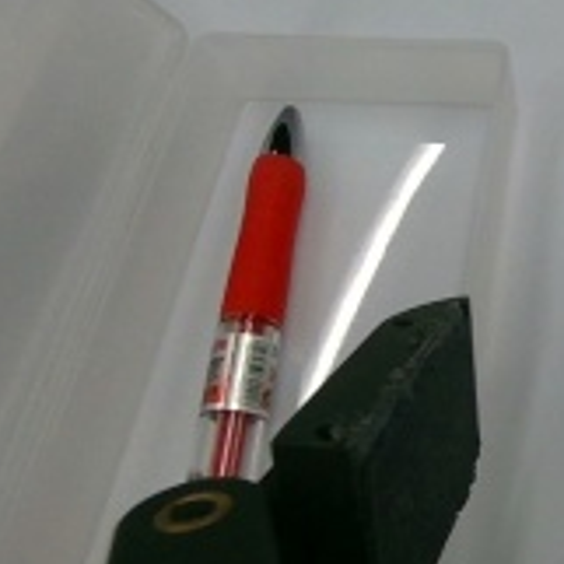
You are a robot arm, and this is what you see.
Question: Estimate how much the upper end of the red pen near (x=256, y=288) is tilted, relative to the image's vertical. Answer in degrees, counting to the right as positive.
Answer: 10

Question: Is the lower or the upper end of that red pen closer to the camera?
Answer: the lower end

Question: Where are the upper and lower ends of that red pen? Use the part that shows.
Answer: (x=290, y=107) and (x=222, y=476)

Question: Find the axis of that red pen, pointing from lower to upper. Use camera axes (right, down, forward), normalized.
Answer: (0.14, -0.89, 0.42)

